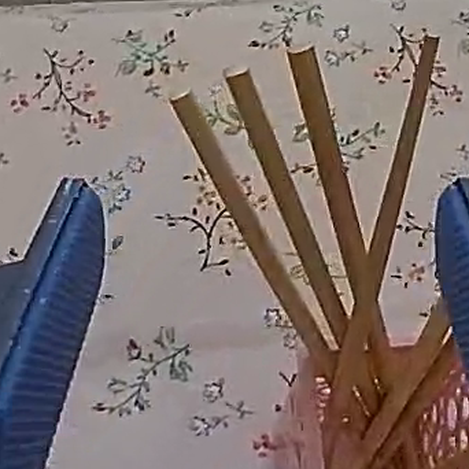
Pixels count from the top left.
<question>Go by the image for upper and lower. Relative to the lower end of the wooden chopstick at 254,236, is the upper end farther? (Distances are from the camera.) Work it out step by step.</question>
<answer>Ends: upper 178,94; lower 334,376
Axis, lower to upper (right, down, forward): (-0.42, -0.77, -0.48)
Result: Nope.</answer>
